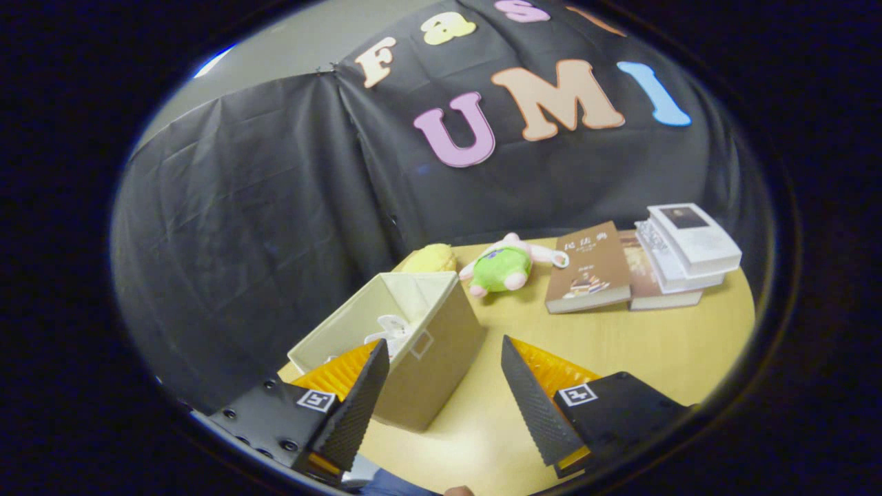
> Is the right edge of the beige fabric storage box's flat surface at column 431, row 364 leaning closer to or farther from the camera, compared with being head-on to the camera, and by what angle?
54 degrees farther
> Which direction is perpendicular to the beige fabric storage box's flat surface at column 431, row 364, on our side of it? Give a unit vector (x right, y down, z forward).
x=0.81, y=-0.08, z=-0.58
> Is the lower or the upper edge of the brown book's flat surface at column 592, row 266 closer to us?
lower
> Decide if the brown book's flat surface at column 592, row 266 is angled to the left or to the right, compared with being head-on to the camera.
left
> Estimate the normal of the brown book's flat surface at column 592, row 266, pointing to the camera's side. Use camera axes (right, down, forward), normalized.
x=-0.54, y=-0.81, z=-0.22
